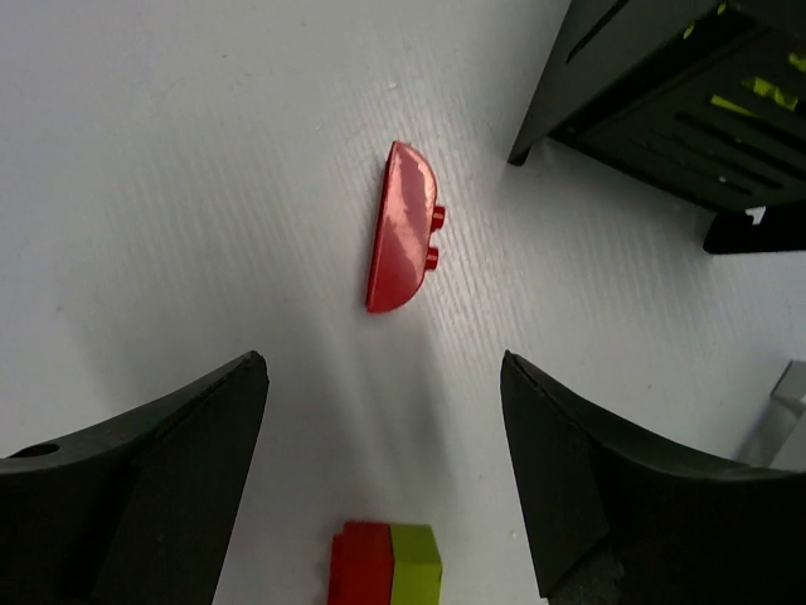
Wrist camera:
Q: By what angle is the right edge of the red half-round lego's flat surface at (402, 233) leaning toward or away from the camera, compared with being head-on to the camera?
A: 5° away from the camera
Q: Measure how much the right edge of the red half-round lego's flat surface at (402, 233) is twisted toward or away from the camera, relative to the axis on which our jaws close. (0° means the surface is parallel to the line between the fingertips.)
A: 5° away from the camera
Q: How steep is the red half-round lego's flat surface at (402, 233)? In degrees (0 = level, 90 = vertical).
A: 1°
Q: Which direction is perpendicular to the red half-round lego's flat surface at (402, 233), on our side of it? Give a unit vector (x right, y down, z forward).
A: [0.09, 0.08, -0.99]
